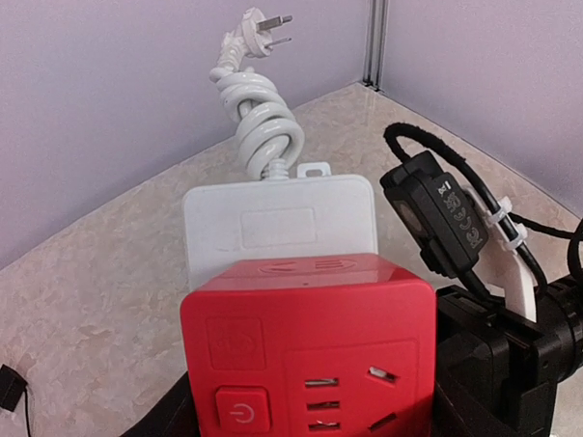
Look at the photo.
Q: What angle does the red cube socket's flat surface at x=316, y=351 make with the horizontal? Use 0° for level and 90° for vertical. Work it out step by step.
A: Normal (right, down, forward): (-0.02, -0.05, -1.00)
Up: (-0.06, -0.65, -0.76)
Result: 38 degrees.
